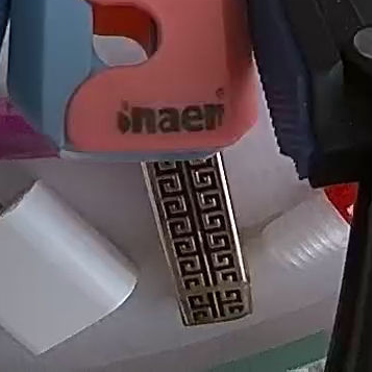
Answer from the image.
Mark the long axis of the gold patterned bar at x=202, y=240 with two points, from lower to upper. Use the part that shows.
x=219, y=324 and x=186, y=154

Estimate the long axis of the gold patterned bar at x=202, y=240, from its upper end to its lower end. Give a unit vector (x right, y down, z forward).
x=0.17, y=0.87, z=0.46

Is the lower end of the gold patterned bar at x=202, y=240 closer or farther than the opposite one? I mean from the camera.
farther

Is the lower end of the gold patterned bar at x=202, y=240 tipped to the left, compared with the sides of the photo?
no

